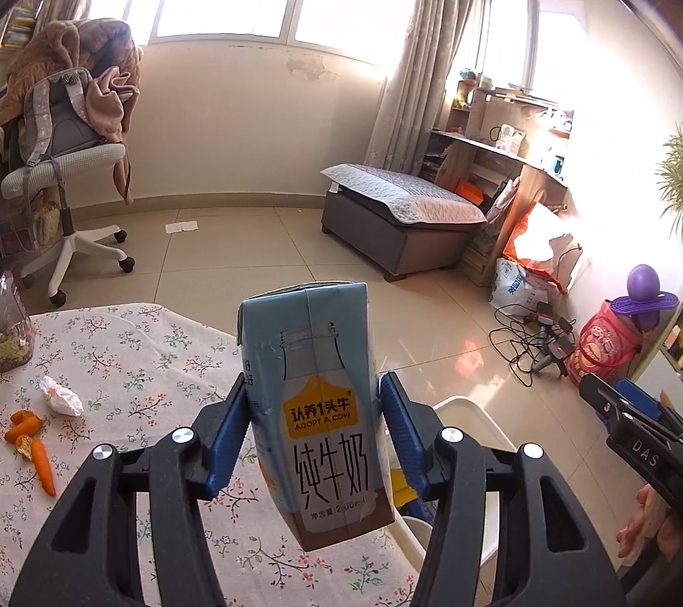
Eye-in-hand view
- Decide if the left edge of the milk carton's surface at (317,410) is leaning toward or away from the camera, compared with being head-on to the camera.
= Toward.
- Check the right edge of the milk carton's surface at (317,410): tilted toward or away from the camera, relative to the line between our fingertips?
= Away.
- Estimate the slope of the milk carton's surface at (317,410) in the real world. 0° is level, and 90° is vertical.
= 49 degrees.
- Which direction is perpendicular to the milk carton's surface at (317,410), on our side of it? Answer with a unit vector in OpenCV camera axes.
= (0.25, -0.07, -0.96)
